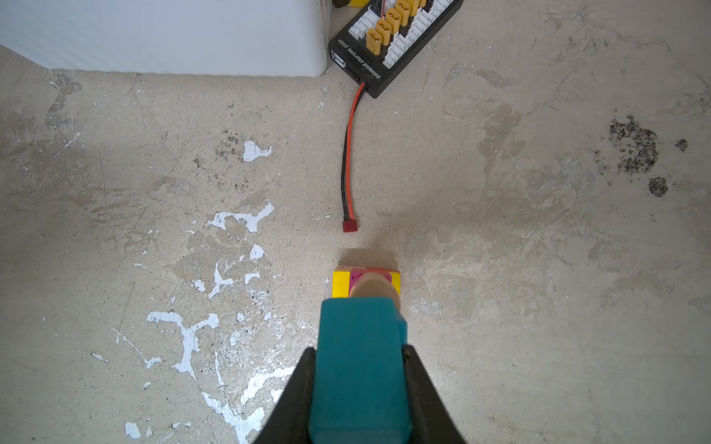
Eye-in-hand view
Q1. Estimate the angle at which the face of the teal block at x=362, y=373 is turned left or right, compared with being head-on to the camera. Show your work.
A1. Normal (right, down, forward): (0.00, -0.79, -0.61)
Result: right by 1 degree

